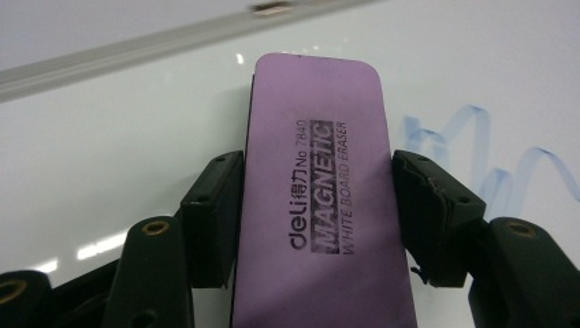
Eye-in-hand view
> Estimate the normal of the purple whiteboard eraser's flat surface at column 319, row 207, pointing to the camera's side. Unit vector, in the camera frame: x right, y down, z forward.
[0.11, -0.41, -0.91]
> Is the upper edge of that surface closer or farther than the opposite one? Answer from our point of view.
farther
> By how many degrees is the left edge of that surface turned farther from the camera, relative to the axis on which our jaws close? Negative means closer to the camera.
-6
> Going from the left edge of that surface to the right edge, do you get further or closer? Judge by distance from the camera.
further
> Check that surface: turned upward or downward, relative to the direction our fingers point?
up
